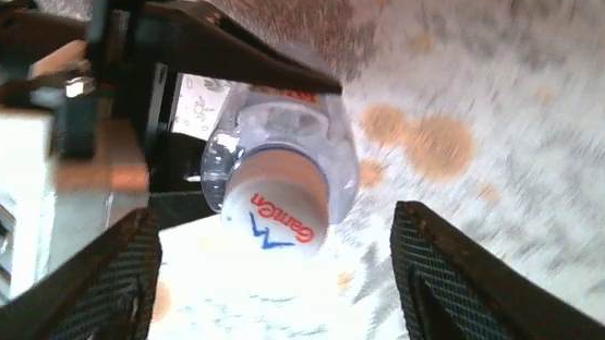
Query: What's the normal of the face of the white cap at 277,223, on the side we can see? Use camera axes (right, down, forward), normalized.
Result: (0.07, 0.40, -0.92)
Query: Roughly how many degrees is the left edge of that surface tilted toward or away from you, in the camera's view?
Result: Toward by 1 degree.
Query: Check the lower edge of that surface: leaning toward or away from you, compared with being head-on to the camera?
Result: Away.
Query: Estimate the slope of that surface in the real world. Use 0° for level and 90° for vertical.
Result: 26 degrees.
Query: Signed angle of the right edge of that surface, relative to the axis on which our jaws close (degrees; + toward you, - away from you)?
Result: 0
